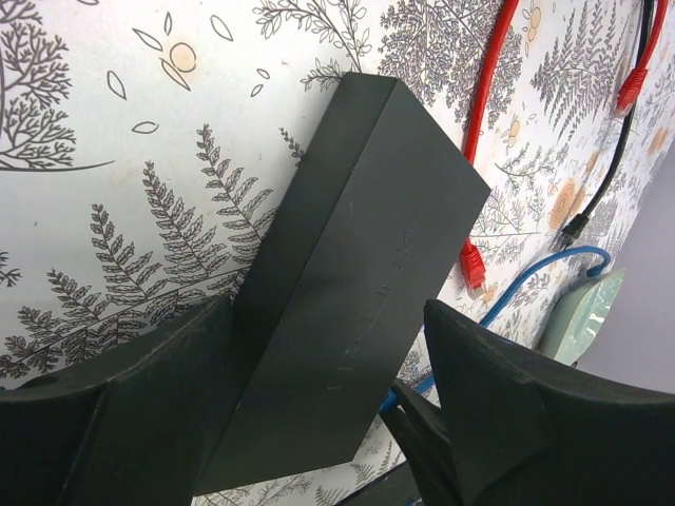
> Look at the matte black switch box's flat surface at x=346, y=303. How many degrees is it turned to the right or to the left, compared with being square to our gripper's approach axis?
43 deg to the right
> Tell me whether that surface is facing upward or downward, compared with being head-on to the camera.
downward
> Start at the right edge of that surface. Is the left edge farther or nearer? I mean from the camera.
nearer
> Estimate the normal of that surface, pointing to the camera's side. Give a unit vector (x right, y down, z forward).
x=0.67, y=0.36, z=-0.65
